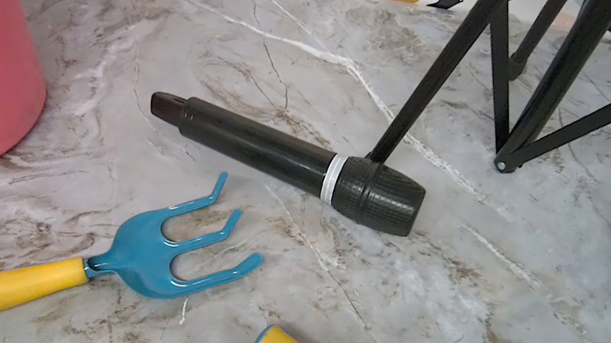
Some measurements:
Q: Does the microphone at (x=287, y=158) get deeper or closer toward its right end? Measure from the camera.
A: closer
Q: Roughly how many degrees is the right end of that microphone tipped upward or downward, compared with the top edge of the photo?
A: downward by 24 degrees
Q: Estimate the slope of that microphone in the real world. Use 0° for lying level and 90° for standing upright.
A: 5 degrees
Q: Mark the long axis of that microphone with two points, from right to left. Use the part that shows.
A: (x=416, y=216) and (x=151, y=97)
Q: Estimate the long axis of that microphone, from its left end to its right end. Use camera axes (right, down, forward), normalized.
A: (0.87, 0.36, -0.34)
